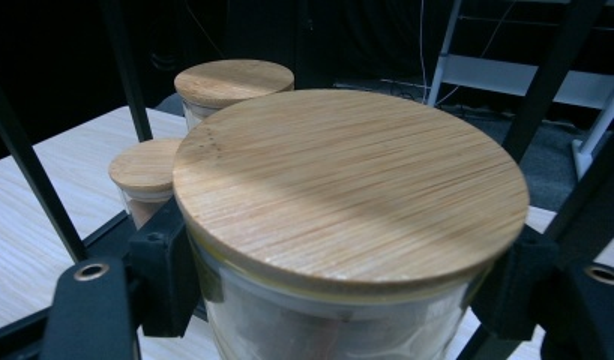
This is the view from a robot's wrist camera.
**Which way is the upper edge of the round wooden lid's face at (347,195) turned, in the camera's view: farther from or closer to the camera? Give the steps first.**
Normal (right, down, forward): (0.05, -0.79, -0.62)
Result: Farther

